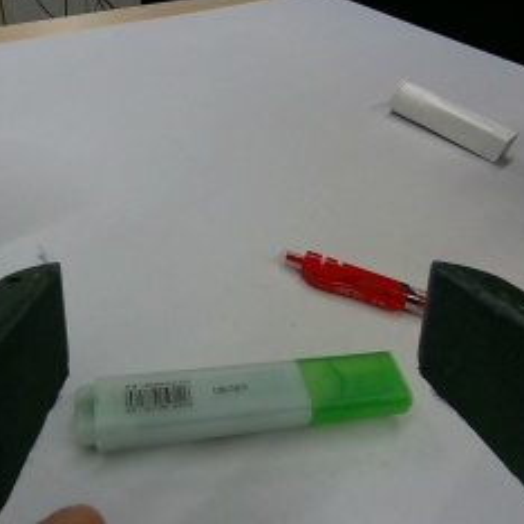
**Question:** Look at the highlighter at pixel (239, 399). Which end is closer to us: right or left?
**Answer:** Left.

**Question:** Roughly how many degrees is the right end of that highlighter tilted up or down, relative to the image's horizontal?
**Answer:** Up by 7°.

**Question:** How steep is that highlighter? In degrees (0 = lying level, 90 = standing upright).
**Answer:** 2°.

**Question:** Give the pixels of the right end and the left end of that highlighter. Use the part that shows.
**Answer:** (407, 378) and (74, 419)

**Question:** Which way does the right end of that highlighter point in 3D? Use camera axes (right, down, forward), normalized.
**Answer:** [0.96, -0.08, 0.27]

